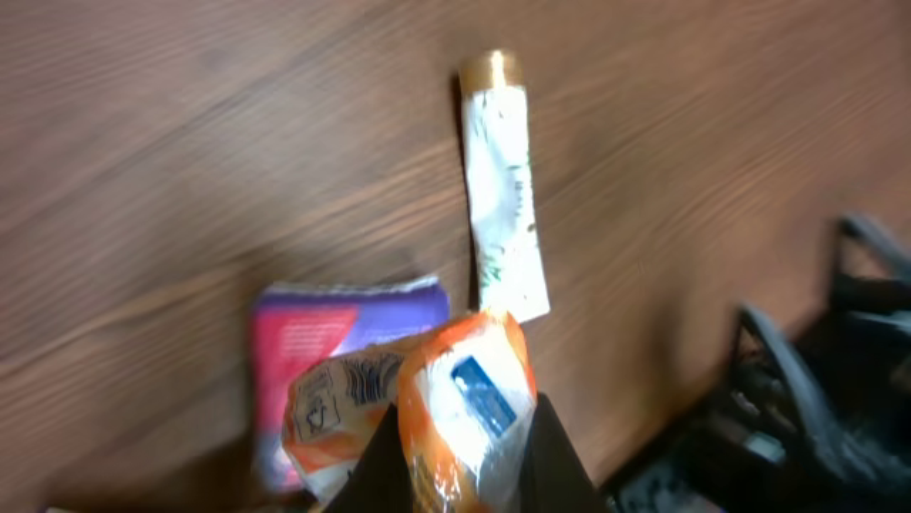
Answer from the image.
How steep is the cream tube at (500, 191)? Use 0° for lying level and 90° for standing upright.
3 degrees

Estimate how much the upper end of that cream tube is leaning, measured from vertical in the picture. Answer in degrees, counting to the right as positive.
-6

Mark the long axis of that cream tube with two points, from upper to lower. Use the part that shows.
(486, 52) and (512, 322)

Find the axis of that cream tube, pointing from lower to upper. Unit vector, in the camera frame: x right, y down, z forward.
x=-0.12, y=-0.98, z=-0.19

